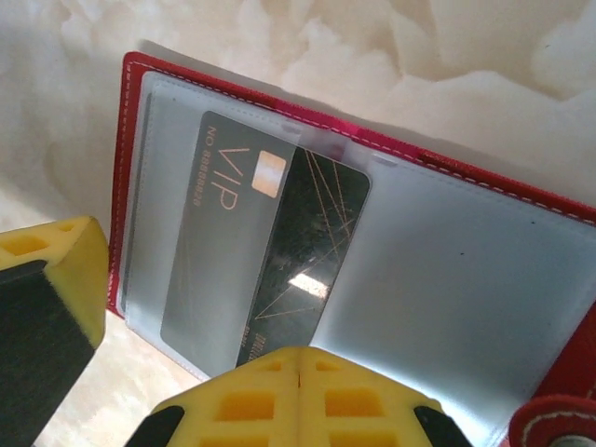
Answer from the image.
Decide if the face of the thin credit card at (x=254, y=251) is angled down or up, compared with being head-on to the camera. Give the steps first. Normal (right, down, forward): x=-0.46, y=0.19, z=-0.87
Result: Down
